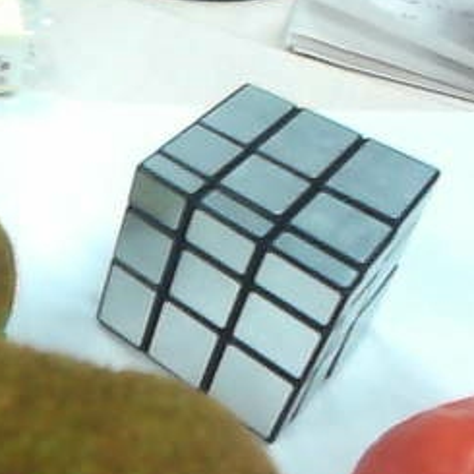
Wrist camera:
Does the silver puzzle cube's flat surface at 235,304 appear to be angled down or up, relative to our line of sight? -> Down
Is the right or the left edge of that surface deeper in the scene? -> The left edge
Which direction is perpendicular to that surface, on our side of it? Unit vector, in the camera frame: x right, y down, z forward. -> x=-0.47, y=0.46, z=-0.75
